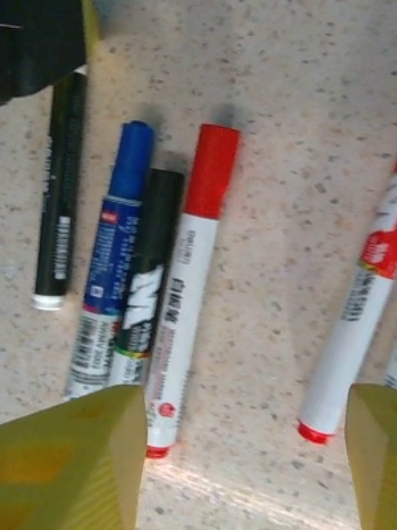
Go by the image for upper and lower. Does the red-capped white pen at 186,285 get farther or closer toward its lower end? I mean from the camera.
farther
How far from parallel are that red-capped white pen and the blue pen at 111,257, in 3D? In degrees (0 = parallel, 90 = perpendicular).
2°
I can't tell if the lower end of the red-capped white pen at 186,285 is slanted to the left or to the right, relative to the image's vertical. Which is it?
left
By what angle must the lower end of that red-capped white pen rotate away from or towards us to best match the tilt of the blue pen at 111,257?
turn it towards us by 2°
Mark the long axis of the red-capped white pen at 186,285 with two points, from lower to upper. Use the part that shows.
151,458 and 219,125
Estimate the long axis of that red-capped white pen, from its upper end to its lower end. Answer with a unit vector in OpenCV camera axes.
x=-0.20, y=0.97, z=0.16
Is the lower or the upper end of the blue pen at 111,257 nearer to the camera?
upper
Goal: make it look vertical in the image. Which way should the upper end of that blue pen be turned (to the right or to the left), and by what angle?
turn it left by 12°
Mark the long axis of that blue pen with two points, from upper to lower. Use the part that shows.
141,122 and 81,400
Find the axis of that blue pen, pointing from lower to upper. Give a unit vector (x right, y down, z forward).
x=0.21, y=-0.97, z=-0.12
